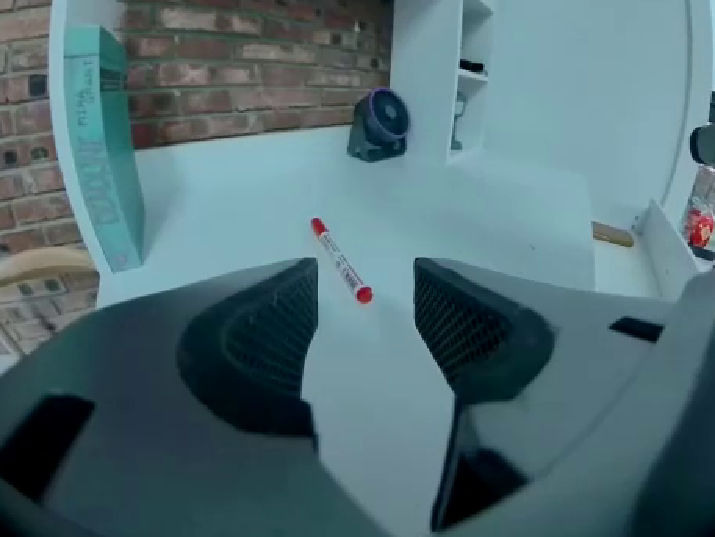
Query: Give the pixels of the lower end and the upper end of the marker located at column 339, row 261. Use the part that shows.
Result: column 369, row 303 and column 312, row 219
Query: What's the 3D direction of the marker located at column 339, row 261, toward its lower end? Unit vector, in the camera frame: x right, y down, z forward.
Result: x=0.46, y=0.60, z=-0.66
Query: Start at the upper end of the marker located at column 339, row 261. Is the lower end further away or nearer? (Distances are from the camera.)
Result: nearer
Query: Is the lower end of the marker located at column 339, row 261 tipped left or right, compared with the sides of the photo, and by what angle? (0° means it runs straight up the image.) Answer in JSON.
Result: {"direction": "right", "degrees": 34}
